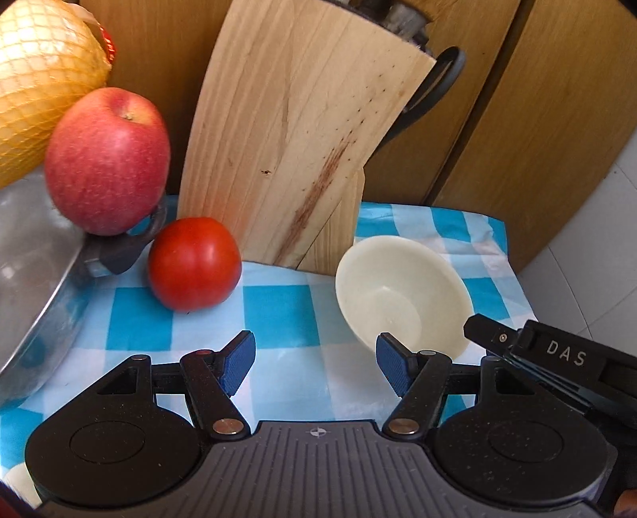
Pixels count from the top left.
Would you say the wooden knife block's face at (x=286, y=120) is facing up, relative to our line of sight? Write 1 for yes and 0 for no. 0
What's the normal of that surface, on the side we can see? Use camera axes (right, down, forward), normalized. (-0.02, 0.76, -0.65)
